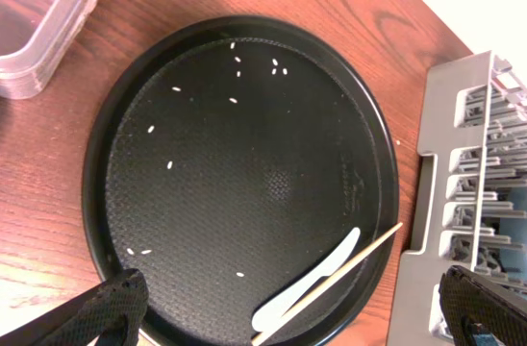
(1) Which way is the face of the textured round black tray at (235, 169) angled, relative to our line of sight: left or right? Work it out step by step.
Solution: Normal (right, down, forward): (0.47, -0.06, -0.88)
Result: right
